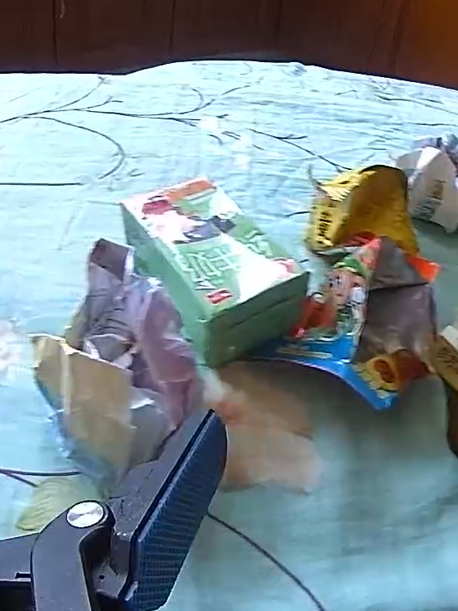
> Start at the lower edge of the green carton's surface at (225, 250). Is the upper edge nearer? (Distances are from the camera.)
nope
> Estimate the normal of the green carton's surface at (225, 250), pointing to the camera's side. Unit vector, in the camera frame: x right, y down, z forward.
x=0.05, y=-0.71, z=-0.71
